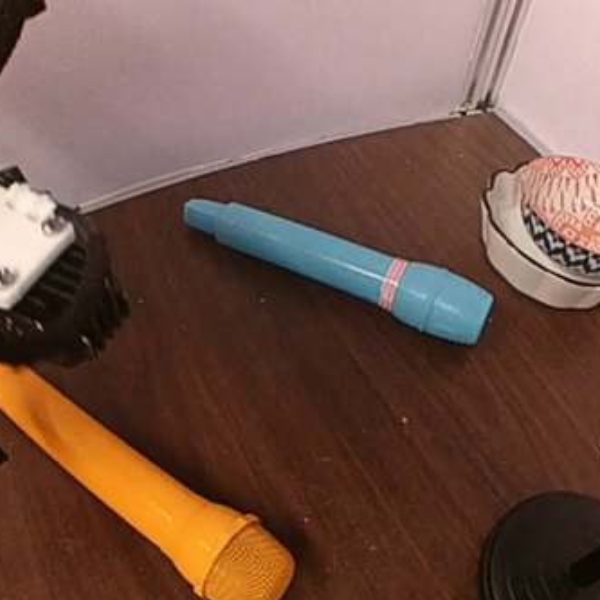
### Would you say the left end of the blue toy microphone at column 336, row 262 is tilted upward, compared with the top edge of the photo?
yes

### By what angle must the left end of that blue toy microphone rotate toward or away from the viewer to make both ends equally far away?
turn it 19 deg toward the viewer

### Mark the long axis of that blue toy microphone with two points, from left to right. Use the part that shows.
column 185, row 206 and column 485, row 324

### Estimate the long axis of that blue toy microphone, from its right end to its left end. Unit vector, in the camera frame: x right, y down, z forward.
(-0.87, -0.36, 0.34)

